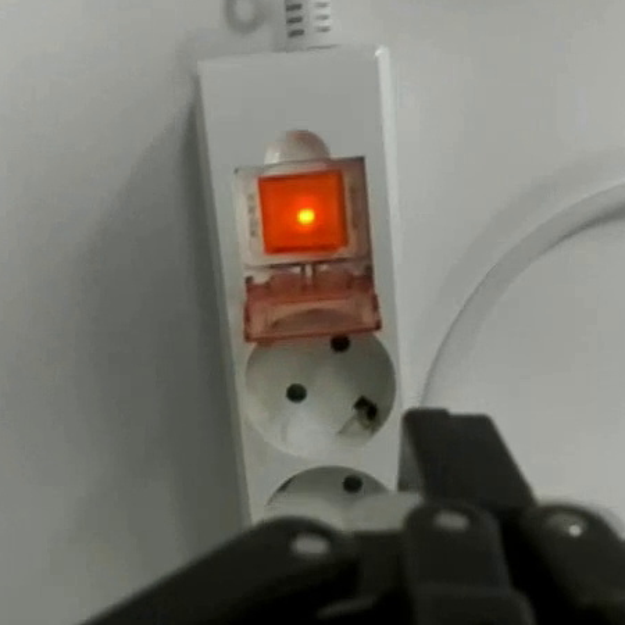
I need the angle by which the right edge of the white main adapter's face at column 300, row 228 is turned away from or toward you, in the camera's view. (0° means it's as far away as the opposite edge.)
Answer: 4° toward me
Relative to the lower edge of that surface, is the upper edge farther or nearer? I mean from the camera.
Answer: Nearer
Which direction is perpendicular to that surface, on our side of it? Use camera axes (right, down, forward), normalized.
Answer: (-0.05, 0.24, -0.97)
